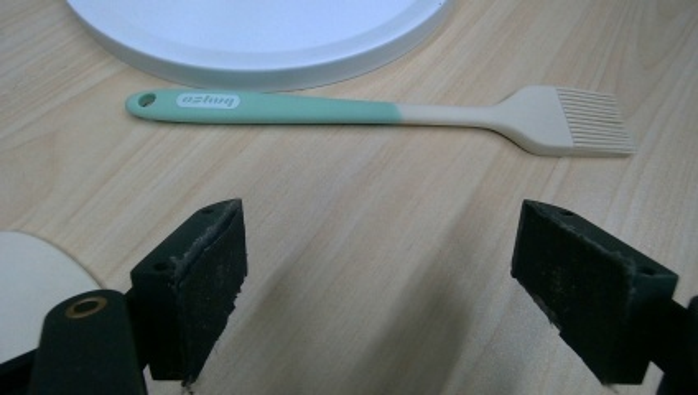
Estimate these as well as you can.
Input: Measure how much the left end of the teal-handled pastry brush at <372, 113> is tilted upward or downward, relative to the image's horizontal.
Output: Up by 2 deg.
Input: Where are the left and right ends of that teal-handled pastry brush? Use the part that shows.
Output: <125, 105> and <639, 123>
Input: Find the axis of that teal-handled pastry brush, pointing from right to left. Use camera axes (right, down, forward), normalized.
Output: x=-1.00, y=-0.03, z=-0.03
